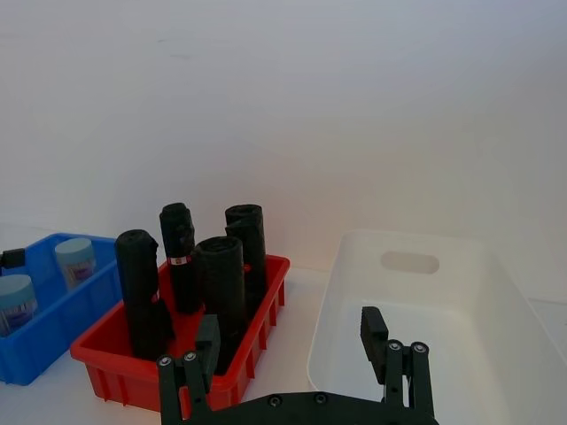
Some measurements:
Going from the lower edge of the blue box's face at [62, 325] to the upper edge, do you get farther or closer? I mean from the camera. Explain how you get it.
Normal (right, down, forward): x=0.97, y=0.17, z=-0.18
Result: closer
